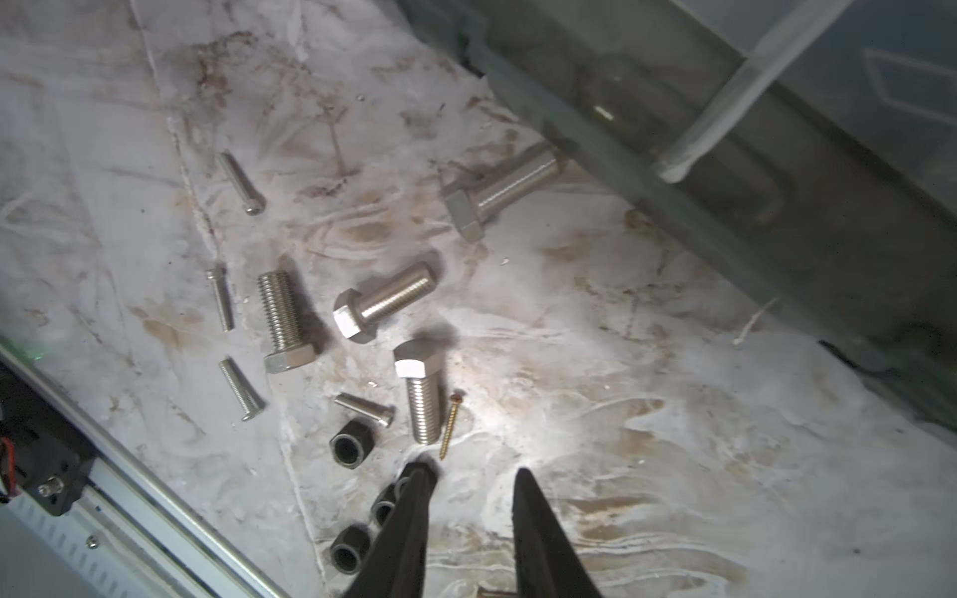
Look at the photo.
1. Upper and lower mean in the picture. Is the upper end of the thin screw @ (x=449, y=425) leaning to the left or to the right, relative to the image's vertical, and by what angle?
right by 13°
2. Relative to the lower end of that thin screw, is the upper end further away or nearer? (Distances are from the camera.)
nearer
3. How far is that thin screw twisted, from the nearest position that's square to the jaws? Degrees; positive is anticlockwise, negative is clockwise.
-14
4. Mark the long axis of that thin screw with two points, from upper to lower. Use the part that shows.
(x=457, y=393) and (x=441, y=460)
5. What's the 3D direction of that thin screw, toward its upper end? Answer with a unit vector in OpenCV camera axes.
[0.24, -0.93, -0.27]
